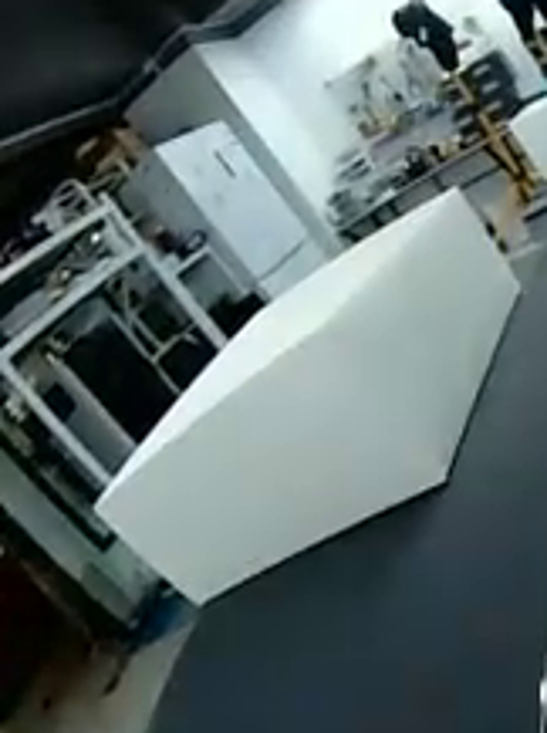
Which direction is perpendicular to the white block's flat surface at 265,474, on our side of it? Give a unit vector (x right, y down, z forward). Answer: (-0.42, 0.42, -0.80)
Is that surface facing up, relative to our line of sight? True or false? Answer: false
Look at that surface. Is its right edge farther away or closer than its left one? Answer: closer
